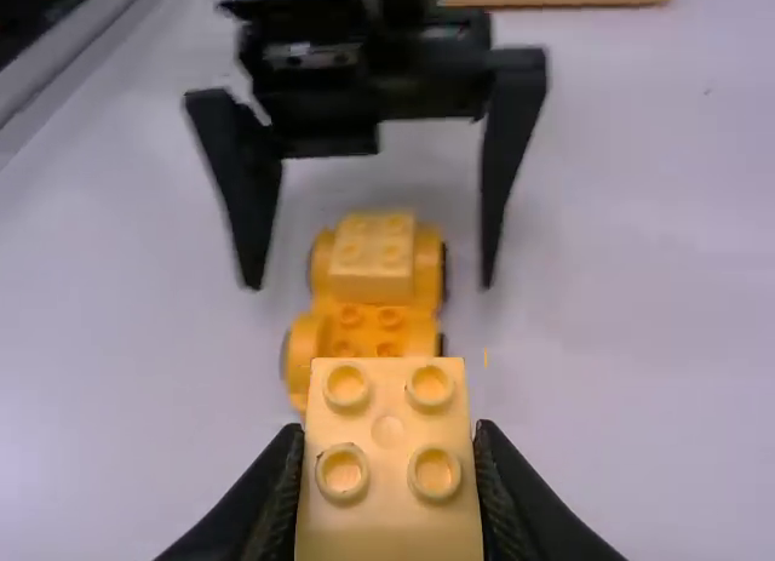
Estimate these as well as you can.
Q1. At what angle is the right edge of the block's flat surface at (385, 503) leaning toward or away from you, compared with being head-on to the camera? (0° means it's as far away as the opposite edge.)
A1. 0 degrees

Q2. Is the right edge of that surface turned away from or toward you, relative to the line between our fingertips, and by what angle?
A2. away from me by 1 degree

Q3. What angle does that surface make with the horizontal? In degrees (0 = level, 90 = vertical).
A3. 9 degrees

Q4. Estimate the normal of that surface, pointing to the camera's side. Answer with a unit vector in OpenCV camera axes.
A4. (0.00, -0.50, -0.87)

